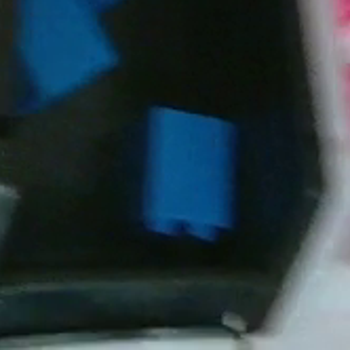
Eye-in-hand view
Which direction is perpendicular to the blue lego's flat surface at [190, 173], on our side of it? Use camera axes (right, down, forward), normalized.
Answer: x=0.46, y=-0.14, z=-0.88
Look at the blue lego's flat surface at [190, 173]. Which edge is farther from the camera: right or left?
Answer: the right edge
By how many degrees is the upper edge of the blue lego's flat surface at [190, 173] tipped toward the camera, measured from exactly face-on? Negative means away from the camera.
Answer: -9
